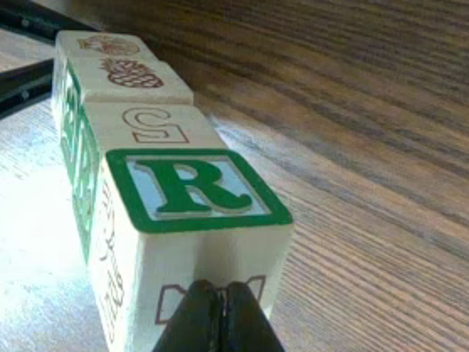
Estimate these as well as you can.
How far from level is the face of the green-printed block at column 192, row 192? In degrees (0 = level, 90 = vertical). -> 87°
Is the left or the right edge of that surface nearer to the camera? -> The left edge
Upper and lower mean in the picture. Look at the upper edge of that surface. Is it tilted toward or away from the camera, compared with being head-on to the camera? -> Away from the camera
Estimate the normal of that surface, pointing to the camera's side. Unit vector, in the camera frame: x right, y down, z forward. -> x=0.16, y=-0.86, z=-0.48
